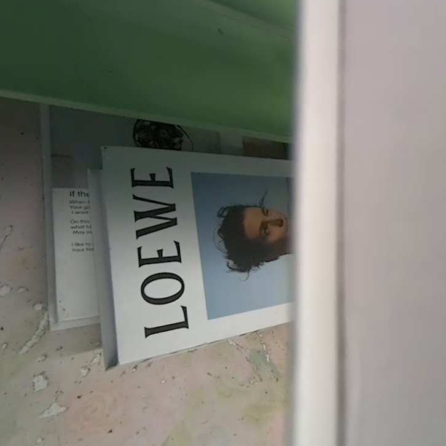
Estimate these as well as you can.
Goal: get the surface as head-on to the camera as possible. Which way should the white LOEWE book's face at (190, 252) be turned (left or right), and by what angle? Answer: Turn it 20 degrees left
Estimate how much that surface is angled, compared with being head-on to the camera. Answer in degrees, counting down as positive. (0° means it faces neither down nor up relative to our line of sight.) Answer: -14
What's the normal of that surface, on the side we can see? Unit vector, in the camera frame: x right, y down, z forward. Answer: (0.38, -0.27, -0.88)
